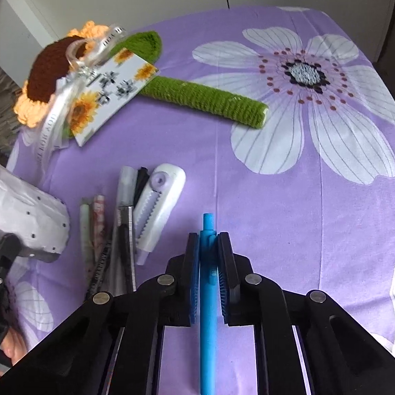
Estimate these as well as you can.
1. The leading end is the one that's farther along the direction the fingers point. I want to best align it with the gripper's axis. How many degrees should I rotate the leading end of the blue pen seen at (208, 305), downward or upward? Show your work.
Ends: upper (208, 213); lower (207, 394)
Axis, lower to upper (right, down, forward): (0.01, -0.99, 0.15)
Fingers: (0.04, -0.32, 0.95)
Result: Turn it downward by 63 deg
